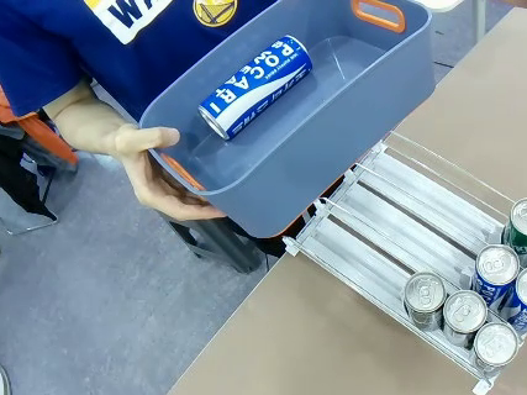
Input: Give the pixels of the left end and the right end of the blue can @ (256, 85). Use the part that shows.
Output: (211, 127) and (303, 45)
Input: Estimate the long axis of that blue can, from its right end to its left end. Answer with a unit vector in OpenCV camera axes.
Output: [-0.70, 0.71, -0.05]
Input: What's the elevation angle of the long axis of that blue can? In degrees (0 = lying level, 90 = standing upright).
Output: 2 degrees
